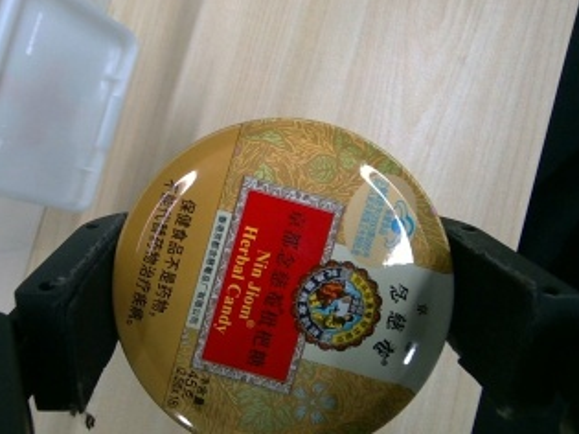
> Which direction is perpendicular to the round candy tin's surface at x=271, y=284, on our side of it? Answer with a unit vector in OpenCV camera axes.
(0.11, 0.03, -0.99)
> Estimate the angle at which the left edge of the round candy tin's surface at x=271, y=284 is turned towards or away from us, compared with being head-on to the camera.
4° towards us
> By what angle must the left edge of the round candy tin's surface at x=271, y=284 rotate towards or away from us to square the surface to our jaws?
turn it 1° towards us
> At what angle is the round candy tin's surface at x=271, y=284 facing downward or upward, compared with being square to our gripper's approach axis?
16° upward
